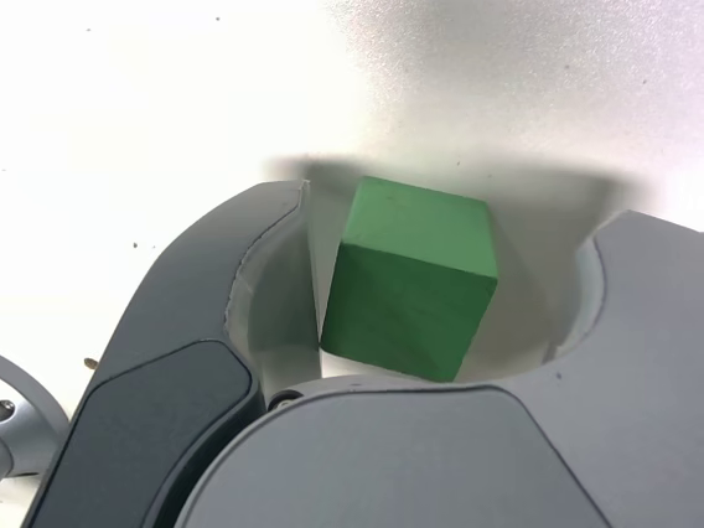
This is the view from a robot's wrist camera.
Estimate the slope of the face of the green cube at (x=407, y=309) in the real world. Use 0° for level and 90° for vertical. 6°
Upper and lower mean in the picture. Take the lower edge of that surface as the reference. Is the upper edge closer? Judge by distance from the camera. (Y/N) Y
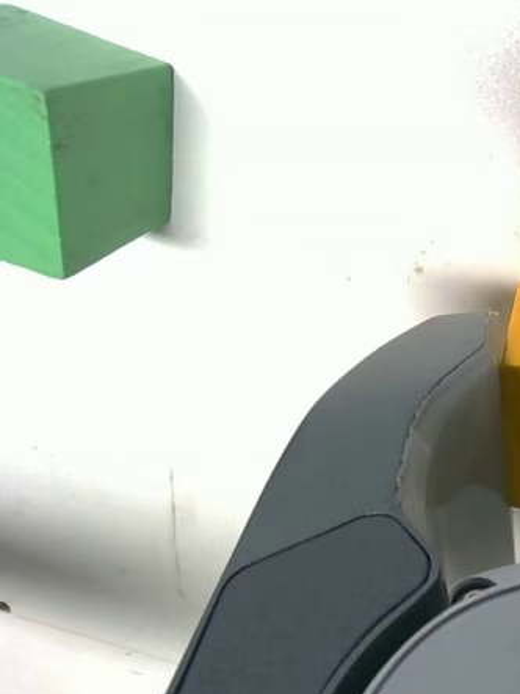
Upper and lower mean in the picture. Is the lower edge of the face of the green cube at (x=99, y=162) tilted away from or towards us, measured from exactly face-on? away
